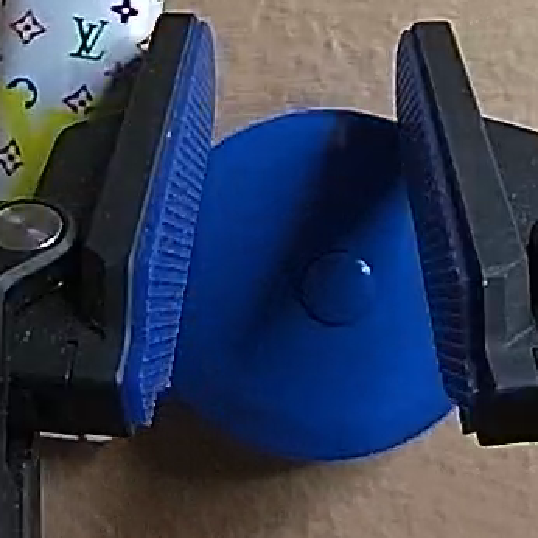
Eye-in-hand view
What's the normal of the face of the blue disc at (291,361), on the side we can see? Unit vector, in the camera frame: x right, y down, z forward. x=0.06, y=0.13, z=-0.99
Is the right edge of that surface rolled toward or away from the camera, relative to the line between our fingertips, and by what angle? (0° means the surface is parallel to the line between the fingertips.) Away from the camera by 5 degrees
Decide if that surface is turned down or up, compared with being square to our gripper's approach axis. Up
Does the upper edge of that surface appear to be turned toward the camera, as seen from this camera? Yes
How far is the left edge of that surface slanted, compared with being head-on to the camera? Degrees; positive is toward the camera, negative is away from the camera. 5
